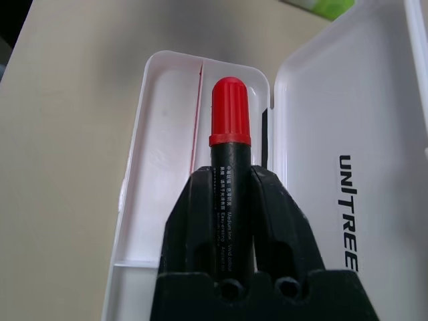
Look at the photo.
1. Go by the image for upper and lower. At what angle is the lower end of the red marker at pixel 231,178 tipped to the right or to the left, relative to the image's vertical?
1 deg right.
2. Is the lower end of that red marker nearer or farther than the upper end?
Nearer.
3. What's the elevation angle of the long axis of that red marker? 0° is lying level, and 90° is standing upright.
0 deg.
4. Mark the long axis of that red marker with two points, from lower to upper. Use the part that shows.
233,284 and 229,77
